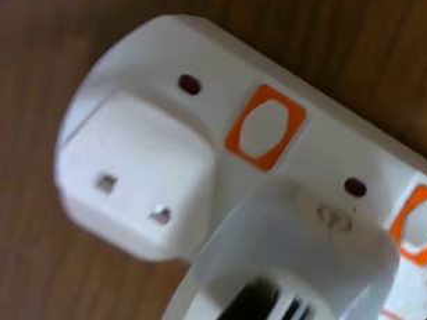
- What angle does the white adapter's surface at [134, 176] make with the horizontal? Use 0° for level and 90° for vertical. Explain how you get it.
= Normal (right, down, forward): [-0.54, 0.25, -0.80]
Up: [-0.49, 0.25, -0.83]
Result: 4°.
